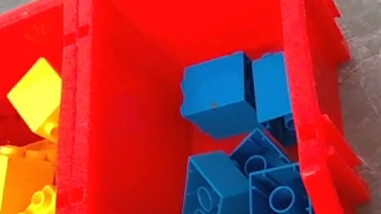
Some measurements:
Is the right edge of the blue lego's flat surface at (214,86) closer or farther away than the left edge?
closer
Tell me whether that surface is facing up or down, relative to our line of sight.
up
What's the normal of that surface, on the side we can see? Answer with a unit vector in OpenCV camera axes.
(-0.58, -0.45, -0.68)
